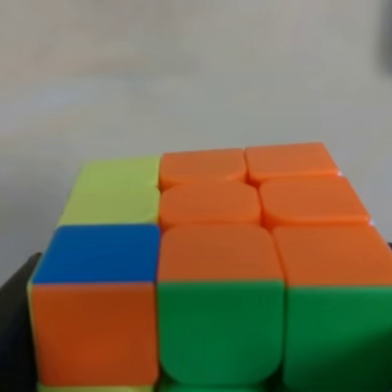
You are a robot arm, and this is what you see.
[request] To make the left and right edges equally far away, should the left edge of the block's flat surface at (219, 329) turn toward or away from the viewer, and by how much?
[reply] turn it 2° away from the viewer
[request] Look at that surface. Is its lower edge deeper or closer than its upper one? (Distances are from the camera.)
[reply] deeper
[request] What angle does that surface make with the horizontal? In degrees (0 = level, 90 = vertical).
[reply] 13°
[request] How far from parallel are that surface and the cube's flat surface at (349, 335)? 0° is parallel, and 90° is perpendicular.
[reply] 1°
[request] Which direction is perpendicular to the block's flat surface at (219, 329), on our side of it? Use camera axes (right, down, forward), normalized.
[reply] (-0.01, 0.40, -0.92)
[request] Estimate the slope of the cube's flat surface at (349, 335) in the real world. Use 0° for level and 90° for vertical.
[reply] 14°
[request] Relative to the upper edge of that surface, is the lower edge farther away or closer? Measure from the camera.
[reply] farther away
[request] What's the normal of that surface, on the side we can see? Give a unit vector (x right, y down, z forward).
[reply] (-0.01, 0.41, -0.91)
